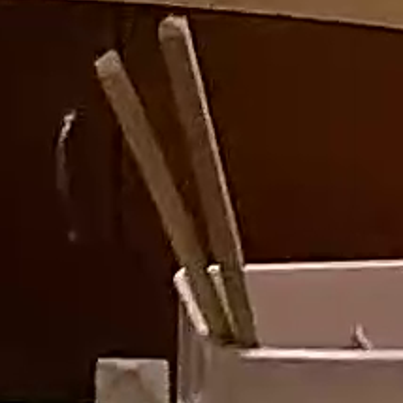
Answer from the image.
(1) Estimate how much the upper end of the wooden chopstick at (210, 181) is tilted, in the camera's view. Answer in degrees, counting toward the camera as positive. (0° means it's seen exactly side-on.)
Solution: 42
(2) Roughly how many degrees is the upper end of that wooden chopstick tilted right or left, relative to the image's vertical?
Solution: 13 deg left
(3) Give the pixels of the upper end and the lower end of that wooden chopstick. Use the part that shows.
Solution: (170, 15) and (248, 347)
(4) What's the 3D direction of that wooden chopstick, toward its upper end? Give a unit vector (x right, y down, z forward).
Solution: (-0.18, -0.73, -0.66)
